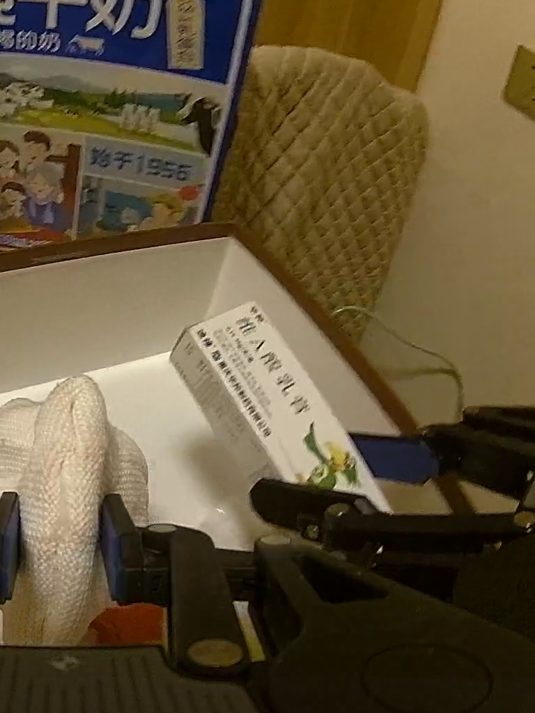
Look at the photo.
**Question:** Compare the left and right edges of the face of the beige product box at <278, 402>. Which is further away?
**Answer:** right

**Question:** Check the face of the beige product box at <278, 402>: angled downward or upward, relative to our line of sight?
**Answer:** up

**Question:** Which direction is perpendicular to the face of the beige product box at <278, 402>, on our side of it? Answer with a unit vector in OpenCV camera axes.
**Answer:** x=0.40, y=-0.46, z=-0.79

